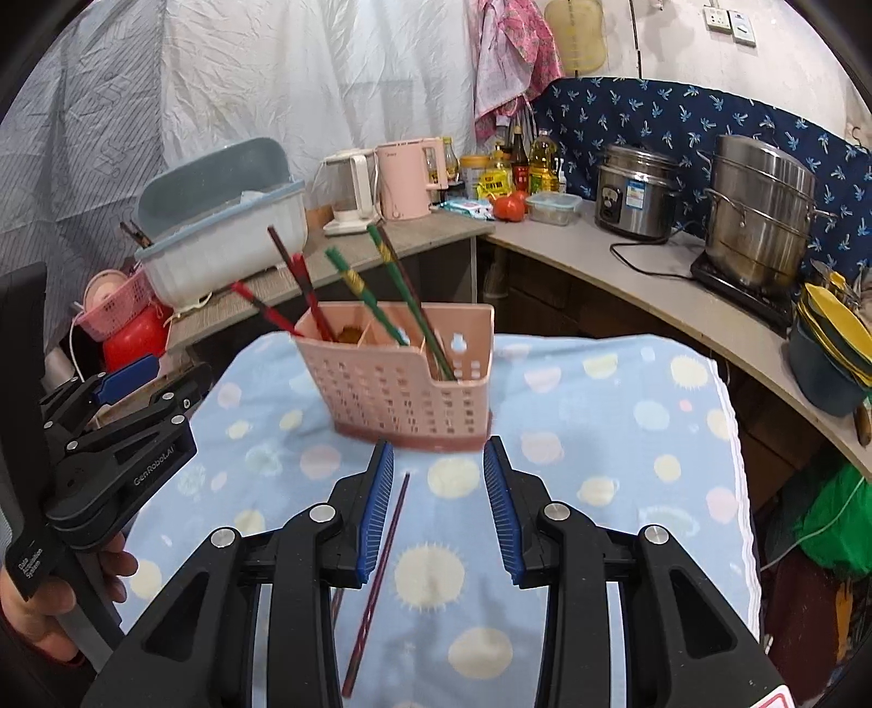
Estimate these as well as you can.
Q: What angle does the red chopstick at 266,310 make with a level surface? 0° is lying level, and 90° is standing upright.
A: 64 deg.
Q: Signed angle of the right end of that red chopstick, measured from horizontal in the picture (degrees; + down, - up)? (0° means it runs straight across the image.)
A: 38
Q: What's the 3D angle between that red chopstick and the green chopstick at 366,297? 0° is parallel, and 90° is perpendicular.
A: 14 deg.
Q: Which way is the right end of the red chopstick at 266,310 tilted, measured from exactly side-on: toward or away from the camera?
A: Away.
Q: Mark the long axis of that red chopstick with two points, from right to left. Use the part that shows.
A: 301,337 and 232,282
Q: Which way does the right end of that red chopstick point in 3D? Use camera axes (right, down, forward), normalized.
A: (0.46, 0.50, 0.74)
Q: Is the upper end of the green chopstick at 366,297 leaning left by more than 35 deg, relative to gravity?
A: No.
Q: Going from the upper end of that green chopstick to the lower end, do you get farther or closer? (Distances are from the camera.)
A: Farther.
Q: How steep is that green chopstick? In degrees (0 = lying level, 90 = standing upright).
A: 67 deg.
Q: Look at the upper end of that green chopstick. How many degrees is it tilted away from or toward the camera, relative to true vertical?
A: Away by 6 deg.
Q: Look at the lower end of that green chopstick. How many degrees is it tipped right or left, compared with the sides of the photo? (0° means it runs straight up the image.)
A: Right by 38 deg.
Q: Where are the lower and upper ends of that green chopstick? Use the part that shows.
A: 405,347 and 328,247
